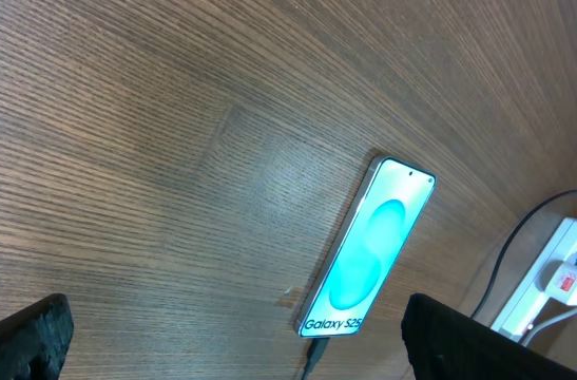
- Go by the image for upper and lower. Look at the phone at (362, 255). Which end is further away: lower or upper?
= Lower.
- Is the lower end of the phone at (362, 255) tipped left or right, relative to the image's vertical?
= Left.
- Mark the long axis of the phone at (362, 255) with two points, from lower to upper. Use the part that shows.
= (316, 346) and (407, 163)
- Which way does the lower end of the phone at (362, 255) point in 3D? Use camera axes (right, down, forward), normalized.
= (-0.39, 0.91, 0.14)
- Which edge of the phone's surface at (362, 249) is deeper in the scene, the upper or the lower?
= Lower.
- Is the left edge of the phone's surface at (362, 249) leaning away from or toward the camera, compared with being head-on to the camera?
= Toward.
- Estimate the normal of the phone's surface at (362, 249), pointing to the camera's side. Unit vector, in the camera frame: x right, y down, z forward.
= (0.54, 0.35, -0.76)
